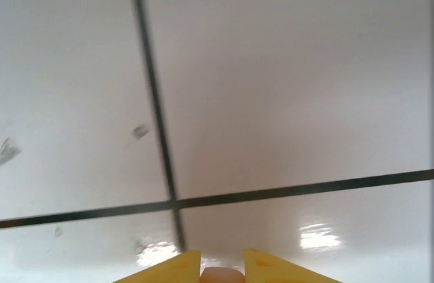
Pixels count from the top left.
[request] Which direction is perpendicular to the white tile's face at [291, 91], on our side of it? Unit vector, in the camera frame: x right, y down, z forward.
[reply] x=-0.06, y=0.11, z=-0.99
